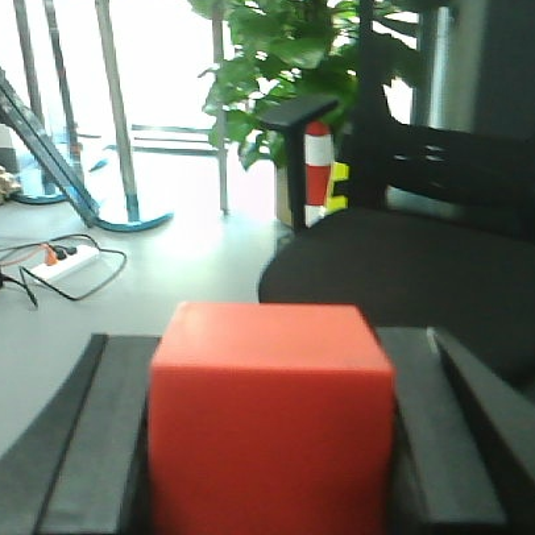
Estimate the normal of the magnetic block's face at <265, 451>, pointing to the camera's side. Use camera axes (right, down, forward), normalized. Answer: (0.04, 0.31, -0.95)
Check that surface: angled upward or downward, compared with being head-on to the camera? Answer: downward
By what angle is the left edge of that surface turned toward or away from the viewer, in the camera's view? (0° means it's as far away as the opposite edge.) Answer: 2 degrees toward the viewer
